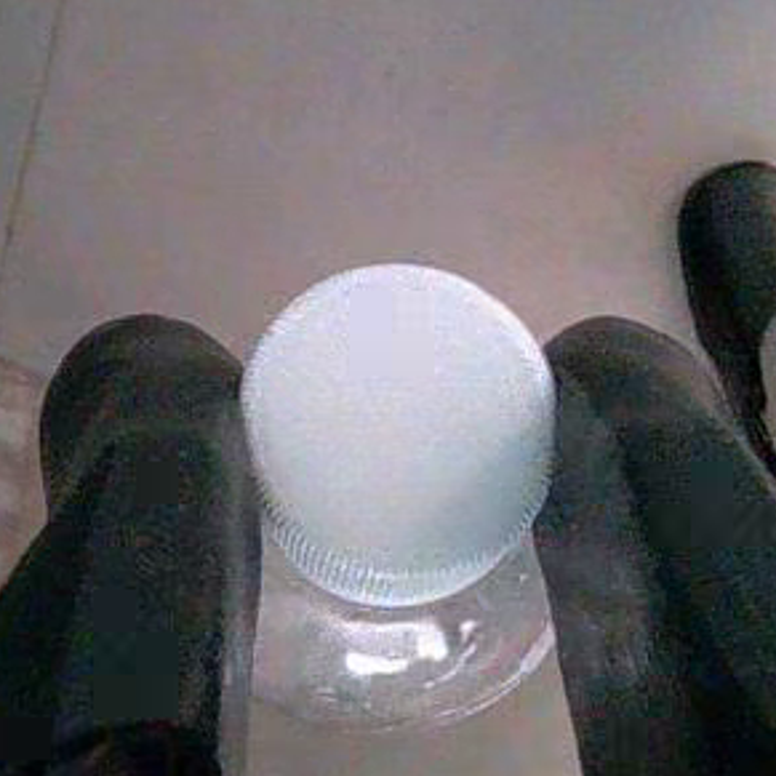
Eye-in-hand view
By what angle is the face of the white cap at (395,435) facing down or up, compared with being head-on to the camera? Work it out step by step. Normal (right, down, forward): x=0.09, y=-0.11, z=-0.99
Result: 4° up
